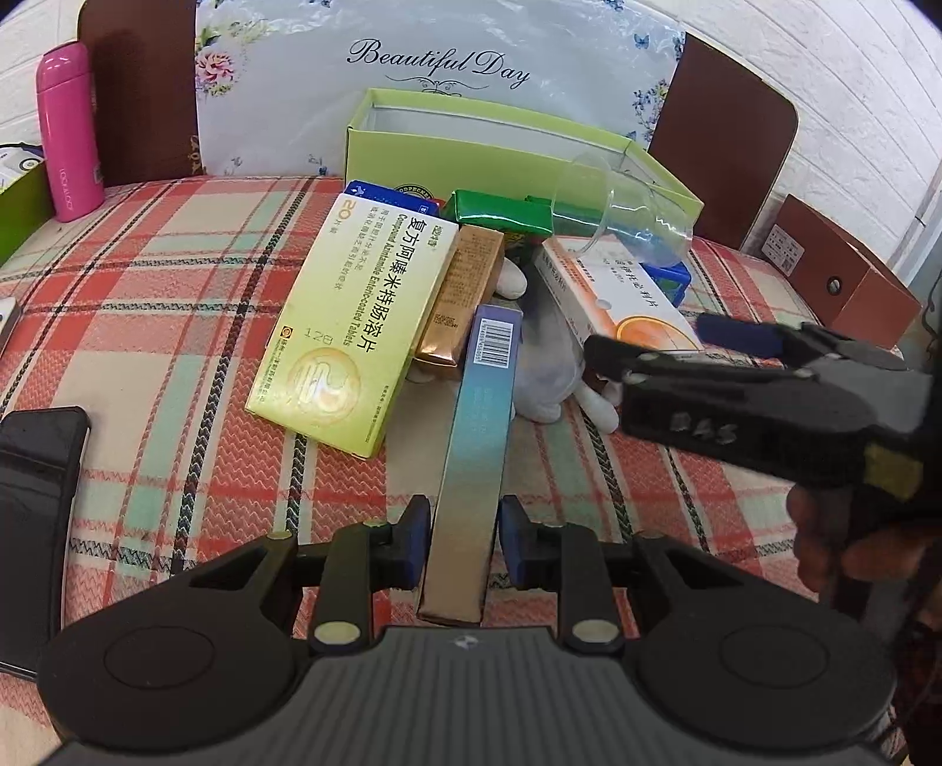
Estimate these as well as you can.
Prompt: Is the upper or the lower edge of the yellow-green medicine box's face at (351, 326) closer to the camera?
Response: lower

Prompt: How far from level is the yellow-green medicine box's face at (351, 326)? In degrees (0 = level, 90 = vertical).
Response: 33 degrees

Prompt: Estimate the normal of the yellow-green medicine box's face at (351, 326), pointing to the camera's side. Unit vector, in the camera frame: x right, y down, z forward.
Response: (0.04, -0.15, -0.99)

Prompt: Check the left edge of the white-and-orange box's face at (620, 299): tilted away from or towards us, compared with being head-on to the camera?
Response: towards

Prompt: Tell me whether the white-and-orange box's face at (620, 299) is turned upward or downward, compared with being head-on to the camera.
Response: up

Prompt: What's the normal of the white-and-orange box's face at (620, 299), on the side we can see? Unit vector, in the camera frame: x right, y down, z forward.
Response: (0.13, -0.68, -0.72)

